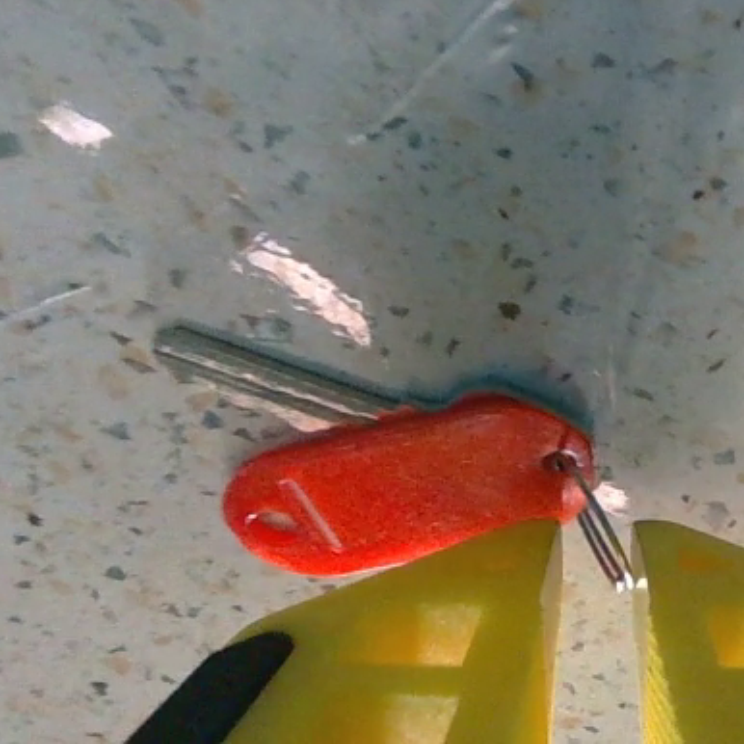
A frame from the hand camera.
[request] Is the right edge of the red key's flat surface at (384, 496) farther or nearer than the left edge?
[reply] nearer
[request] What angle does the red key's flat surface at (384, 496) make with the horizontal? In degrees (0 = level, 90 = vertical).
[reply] 3°
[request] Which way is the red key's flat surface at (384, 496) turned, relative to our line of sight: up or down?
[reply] down
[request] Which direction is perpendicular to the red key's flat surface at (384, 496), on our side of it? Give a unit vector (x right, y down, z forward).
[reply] (-0.22, 0.52, -0.82)
